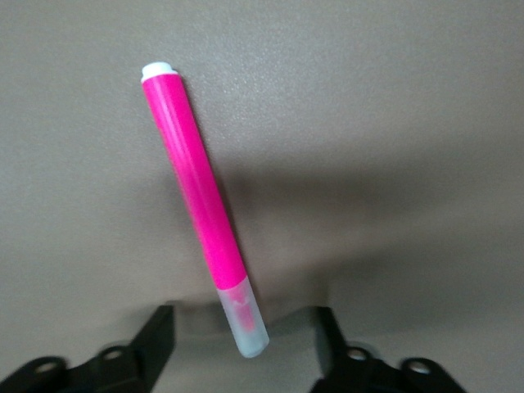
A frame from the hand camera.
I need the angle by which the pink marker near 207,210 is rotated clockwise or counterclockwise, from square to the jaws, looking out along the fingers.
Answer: CCW by 16°
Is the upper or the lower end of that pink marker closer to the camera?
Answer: upper
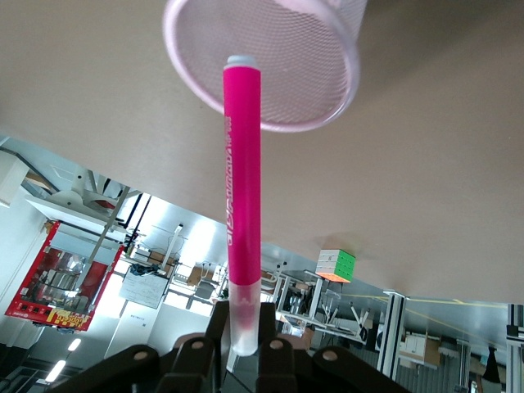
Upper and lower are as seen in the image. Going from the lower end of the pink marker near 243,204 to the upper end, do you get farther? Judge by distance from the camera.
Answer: no
